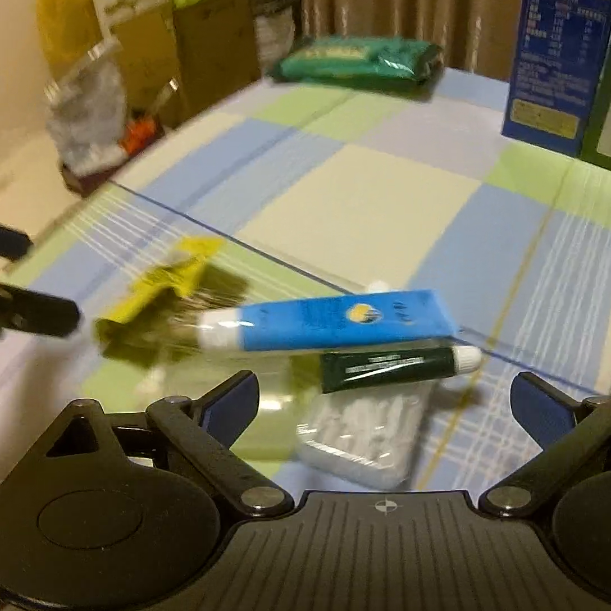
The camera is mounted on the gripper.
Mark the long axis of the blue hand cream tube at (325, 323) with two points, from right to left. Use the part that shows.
(455, 309) and (195, 333)
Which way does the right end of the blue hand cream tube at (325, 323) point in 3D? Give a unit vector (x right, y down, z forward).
(0.99, -0.08, 0.10)
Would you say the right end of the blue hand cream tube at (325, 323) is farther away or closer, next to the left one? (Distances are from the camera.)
Farther away
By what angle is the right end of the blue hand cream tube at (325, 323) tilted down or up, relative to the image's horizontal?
Up by 5°
